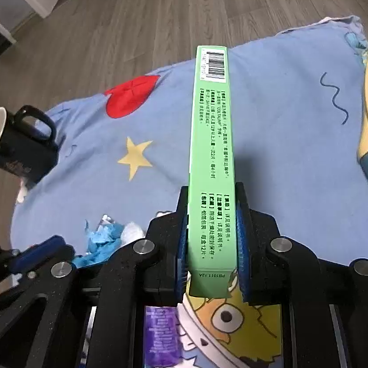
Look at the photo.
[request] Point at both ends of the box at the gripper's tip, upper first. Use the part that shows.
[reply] (212, 45) and (209, 297)
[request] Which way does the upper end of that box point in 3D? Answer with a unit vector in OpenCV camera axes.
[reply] (0.06, -0.90, 0.43)
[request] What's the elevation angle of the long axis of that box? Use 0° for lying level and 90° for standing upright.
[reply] 9 degrees
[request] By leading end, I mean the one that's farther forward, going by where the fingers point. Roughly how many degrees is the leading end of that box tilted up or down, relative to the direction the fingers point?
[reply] 37 degrees up
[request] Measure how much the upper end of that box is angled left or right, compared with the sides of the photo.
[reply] 0 degrees
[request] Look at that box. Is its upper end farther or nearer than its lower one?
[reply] Farther
